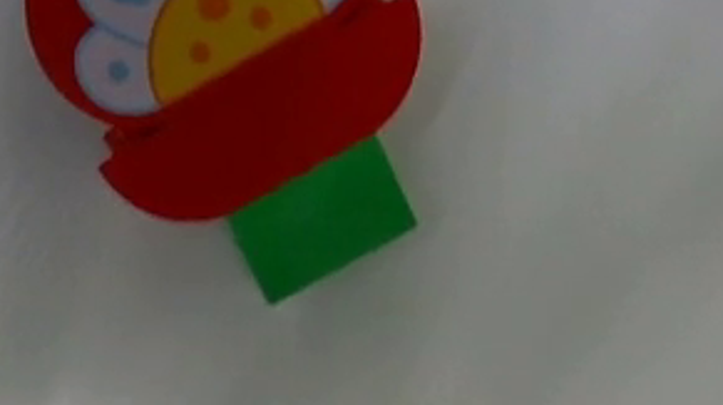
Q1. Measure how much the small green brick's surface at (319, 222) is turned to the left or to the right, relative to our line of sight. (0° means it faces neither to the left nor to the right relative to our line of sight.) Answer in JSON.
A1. {"direction": "right", "degrees": 10}

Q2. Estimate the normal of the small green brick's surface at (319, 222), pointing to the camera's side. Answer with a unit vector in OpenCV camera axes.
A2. [0.22, 0.05, -0.97]

